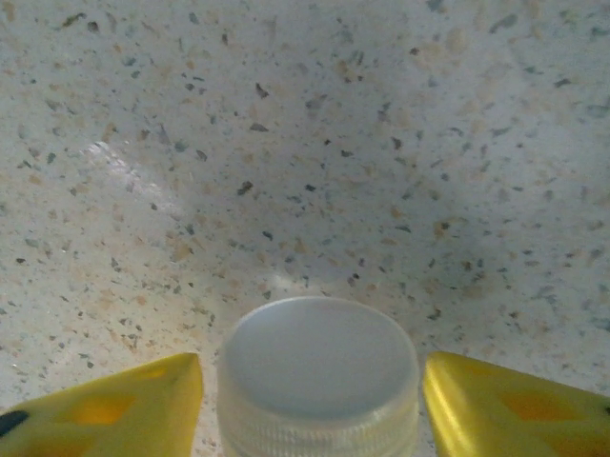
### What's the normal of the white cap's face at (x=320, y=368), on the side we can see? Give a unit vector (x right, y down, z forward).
(0.01, -0.84, -0.55)

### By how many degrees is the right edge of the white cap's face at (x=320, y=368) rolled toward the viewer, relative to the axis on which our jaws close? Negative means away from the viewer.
-2

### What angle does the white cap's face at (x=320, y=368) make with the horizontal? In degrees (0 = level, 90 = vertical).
80°

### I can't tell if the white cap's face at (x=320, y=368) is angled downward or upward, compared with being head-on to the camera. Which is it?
upward

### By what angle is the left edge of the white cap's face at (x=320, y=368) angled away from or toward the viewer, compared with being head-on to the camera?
3° toward the viewer

